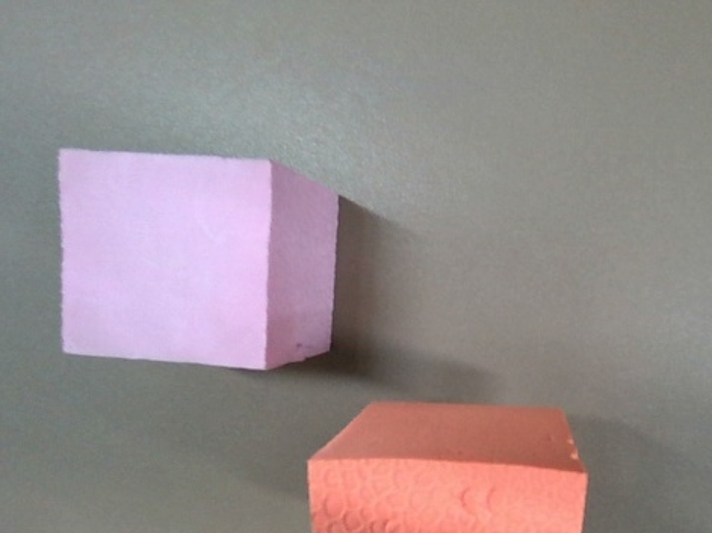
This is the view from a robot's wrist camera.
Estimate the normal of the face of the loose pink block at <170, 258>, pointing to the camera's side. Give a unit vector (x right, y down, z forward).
[-0.26, -0.03, -0.96]
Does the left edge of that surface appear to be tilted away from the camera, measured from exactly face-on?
Yes.
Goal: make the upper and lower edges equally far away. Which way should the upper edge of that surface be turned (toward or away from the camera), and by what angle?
Turn it toward the camera by 2 degrees.
